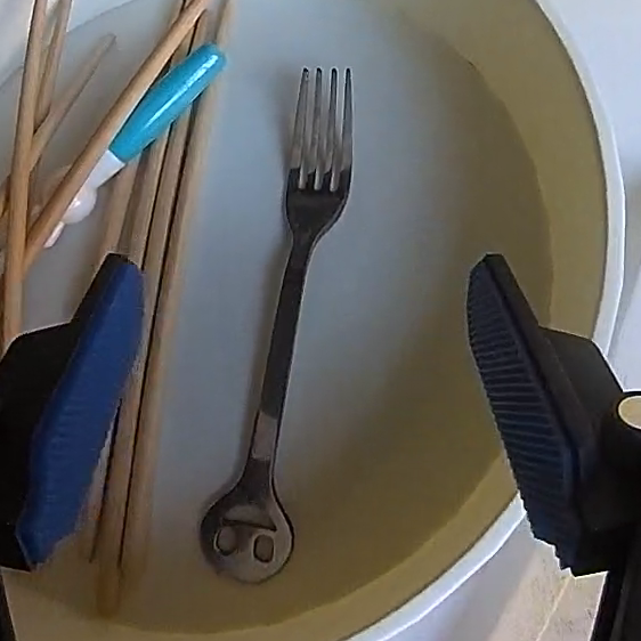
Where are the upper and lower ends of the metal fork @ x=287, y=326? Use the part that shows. x=339, y=68 and x=233, y=580
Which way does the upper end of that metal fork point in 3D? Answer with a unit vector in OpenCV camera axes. x=0.18, y=-0.96, z=0.23
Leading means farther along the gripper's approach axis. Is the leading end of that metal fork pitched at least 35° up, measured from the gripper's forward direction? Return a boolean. true
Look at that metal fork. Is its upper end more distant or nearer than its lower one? more distant
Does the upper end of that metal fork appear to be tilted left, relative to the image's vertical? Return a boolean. false
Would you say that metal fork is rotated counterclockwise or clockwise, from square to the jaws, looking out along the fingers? clockwise
